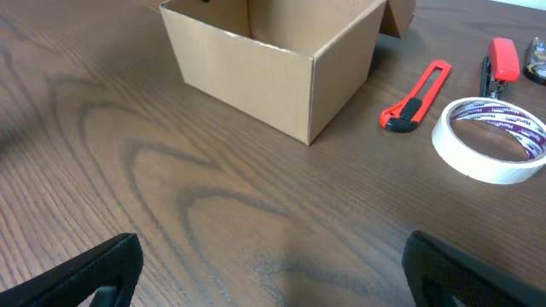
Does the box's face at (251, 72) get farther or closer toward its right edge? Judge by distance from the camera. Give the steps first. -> Normal (right, down, forward): (-0.60, 0.66, -0.44)
Result: closer
